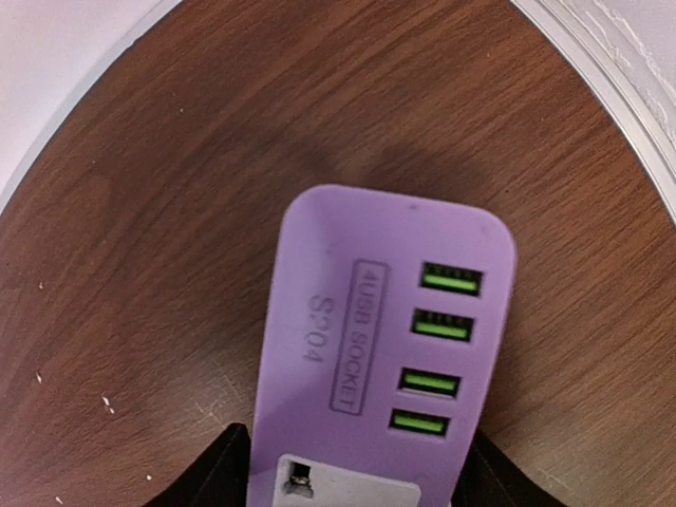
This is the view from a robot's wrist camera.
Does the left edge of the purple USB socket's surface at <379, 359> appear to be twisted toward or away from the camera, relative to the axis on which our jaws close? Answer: Away.
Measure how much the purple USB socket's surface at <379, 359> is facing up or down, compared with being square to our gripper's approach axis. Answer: 27° up.
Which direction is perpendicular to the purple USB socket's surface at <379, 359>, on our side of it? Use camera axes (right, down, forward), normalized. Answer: (-0.22, -0.05, -0.97)
